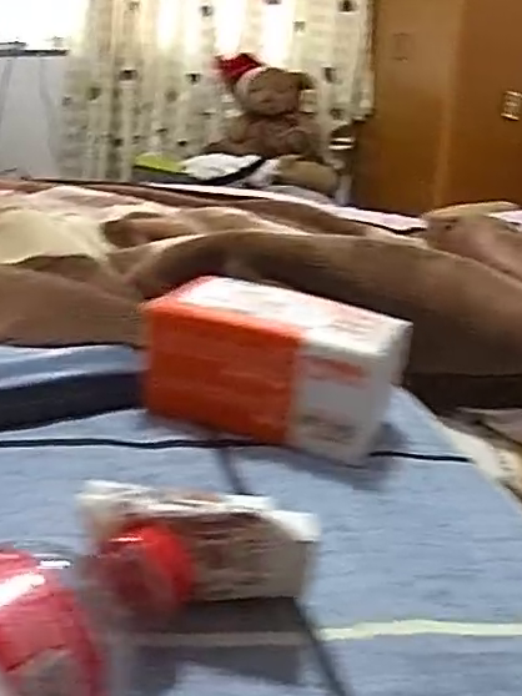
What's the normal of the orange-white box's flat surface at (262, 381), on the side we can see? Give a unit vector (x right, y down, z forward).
[-0.30, 0.26, -0.92]
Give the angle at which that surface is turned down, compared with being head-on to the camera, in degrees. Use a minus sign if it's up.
18
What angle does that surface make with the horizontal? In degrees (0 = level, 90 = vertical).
89 degrees
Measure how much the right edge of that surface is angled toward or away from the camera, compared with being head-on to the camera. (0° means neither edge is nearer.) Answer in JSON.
{"direction": "toward", "degrees": 18}
